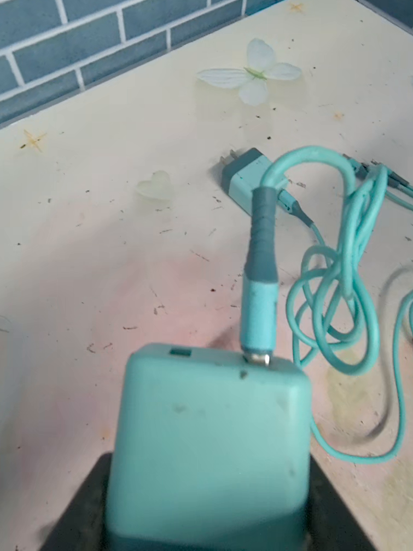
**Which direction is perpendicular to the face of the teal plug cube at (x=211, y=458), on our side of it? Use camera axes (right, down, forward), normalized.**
(-0.04, -0.08, -1.00)

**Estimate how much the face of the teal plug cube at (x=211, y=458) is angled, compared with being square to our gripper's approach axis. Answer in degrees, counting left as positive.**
4

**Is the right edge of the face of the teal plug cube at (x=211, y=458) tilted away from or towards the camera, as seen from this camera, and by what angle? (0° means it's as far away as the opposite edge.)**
1 degree towards the camera

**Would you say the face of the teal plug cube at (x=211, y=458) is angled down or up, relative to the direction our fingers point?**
up

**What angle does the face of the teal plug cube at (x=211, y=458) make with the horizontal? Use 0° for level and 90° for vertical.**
23 degrees

